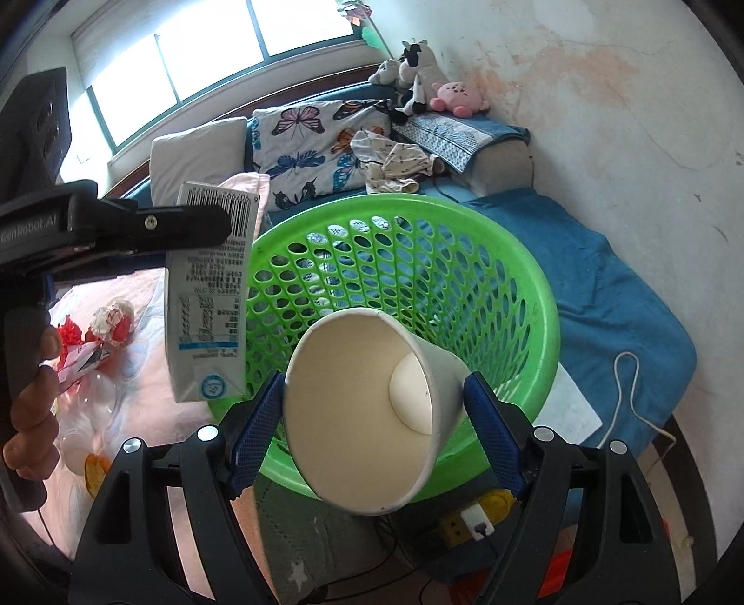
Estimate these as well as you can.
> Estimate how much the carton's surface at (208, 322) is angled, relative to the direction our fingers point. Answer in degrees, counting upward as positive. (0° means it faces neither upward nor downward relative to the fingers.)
-7
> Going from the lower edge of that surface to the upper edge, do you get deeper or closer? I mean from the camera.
closer
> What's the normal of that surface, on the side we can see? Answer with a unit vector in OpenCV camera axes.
[0.62, 0.30, -0.73]
